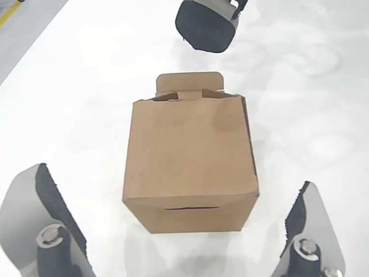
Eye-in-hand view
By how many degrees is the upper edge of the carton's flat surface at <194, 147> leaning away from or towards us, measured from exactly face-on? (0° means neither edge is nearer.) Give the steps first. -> Normal (right, down, forward): (-0.07, -0.57, -0.82)
Result: 32° away from us
